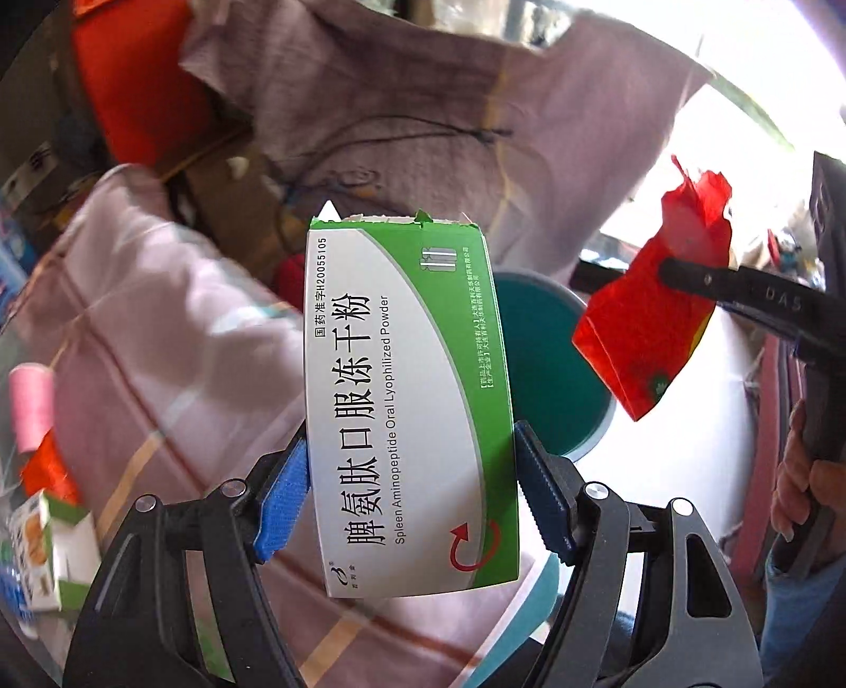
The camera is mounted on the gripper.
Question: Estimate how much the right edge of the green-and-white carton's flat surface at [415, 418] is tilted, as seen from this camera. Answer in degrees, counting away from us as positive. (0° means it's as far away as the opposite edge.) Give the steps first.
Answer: Normal (right, down, forward): (0.14, -0.26, -0.96)
Result: 7

